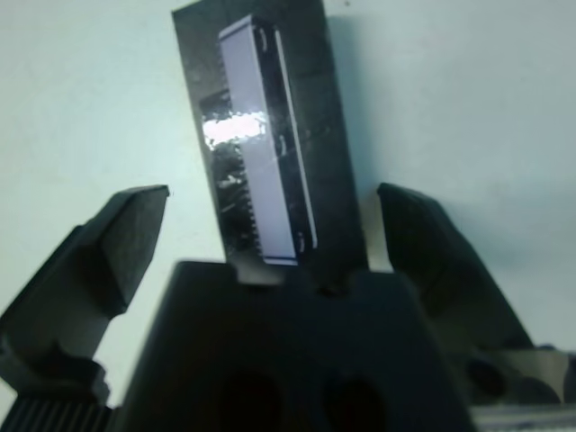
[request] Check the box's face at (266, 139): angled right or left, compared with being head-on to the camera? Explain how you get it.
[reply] Normal (right, down, forward): [-0.14, 0.04, -0.99]
Result: left
